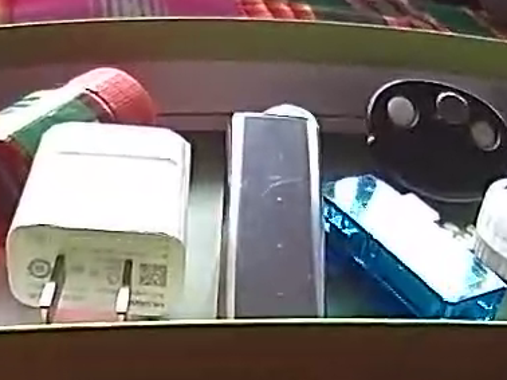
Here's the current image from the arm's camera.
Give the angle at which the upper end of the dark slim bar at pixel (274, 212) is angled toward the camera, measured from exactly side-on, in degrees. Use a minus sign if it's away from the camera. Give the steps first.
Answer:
Ends: upper (272, 105); lower (275, 319)
Axis, lower to upper (right, down, forward): (0.01, -0.75, 0.66)
Result: -41
